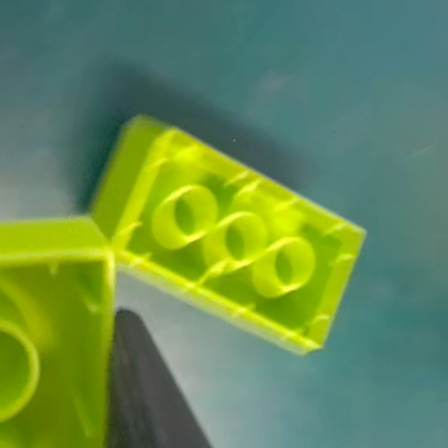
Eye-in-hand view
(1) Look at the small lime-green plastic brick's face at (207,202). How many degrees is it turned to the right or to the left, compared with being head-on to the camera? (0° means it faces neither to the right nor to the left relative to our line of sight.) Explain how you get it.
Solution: Normal (right, down, forward): [0.53, 0.27, -0.80]
Result: 32 degrees to the right.
